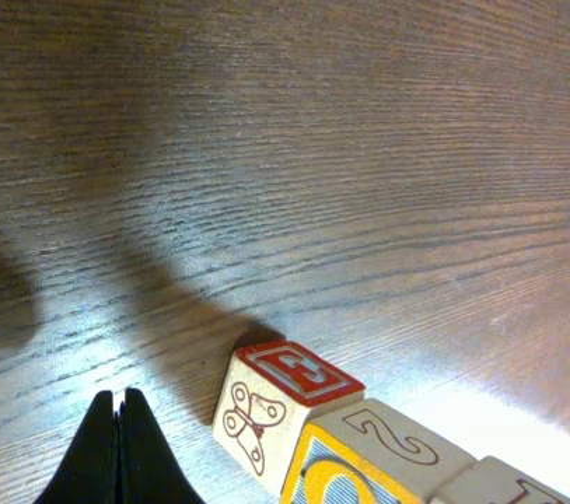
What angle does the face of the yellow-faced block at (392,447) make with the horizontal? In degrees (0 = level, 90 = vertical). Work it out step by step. Normal (right, down, forward): (0.18, -0.95, -0.27)
Up: (0.74, 0.33, -0.58)
Result: 88°
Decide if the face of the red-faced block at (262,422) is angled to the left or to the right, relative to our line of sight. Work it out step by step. Normal (right, down, forward): (-0.63, 0.03, -0.78)
Result: left
